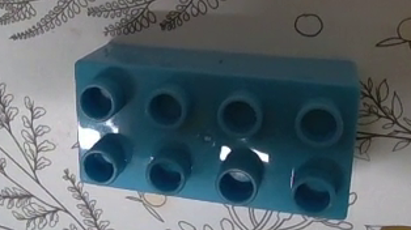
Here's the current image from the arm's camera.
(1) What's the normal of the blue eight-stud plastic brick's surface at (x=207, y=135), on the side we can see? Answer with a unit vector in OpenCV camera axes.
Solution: x=-0.20, y=0.34, z=-0.92
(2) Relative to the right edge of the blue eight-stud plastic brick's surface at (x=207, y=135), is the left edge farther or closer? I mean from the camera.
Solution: Farther.
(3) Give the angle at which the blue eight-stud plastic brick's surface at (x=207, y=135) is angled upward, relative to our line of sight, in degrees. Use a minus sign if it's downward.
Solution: -23
